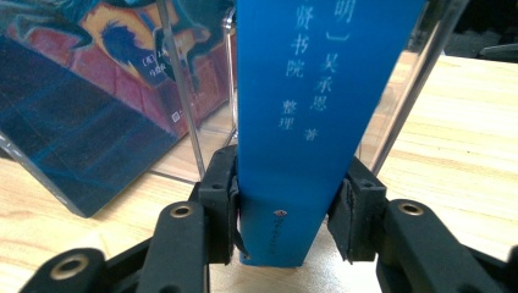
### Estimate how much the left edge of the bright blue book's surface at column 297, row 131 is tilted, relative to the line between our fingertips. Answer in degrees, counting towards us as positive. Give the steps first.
Normal (right, down, forward): (-0.04, 0.67, -0.74)
Line between the fingertips: (1.00, 0.01, 0.01)
Result: -2

